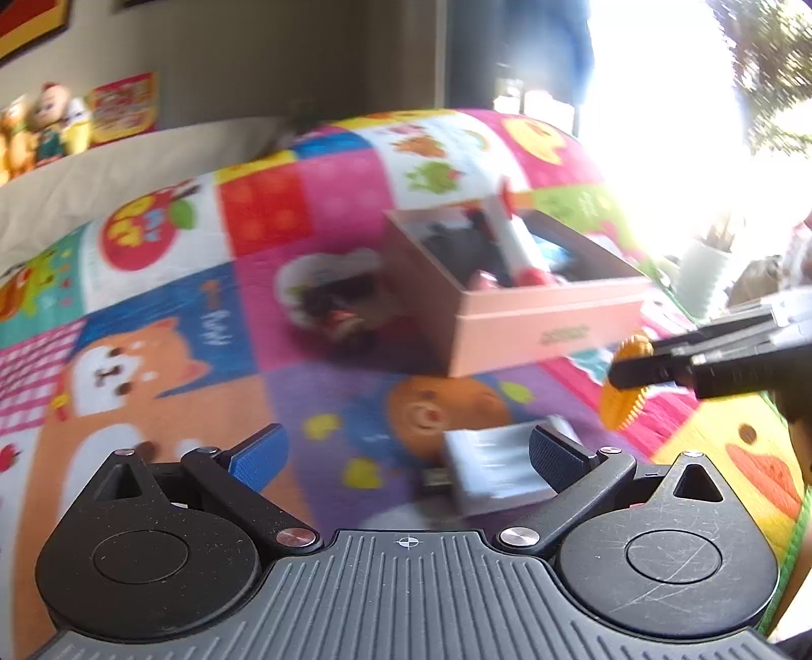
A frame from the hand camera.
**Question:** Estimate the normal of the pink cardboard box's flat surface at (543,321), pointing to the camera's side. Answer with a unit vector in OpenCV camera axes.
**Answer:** [0.31, 0.50, -0.81]

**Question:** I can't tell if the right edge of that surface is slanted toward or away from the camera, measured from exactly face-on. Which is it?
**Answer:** Away

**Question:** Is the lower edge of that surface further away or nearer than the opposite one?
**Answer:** Further away

